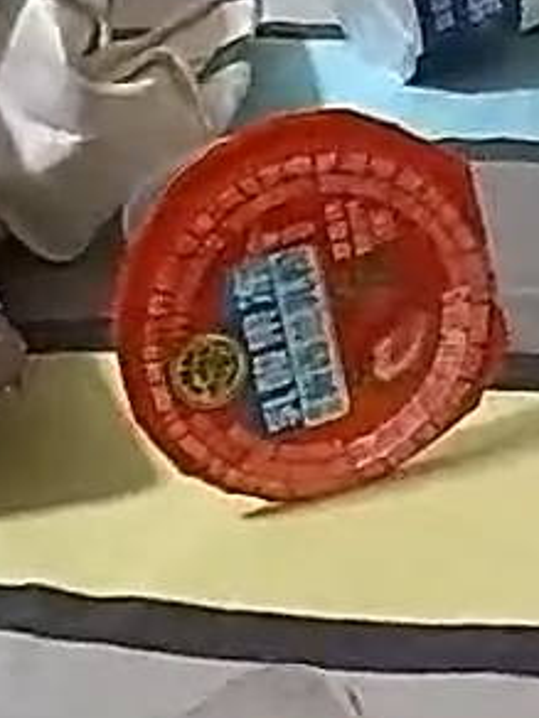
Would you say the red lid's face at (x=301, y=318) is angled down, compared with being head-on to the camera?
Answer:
Yes
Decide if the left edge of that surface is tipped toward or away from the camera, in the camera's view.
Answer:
Toward
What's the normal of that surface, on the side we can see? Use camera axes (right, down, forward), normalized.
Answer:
(0.32, 0.33, -0.89)
